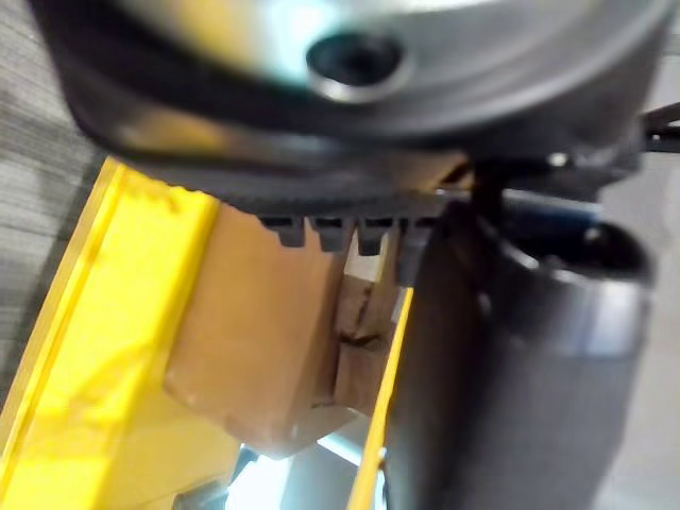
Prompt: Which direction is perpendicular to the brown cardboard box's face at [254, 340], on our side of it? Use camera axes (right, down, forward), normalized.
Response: [-0.46, -0.15, -0.88]

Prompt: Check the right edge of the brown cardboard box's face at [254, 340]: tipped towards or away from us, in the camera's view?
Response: Towards

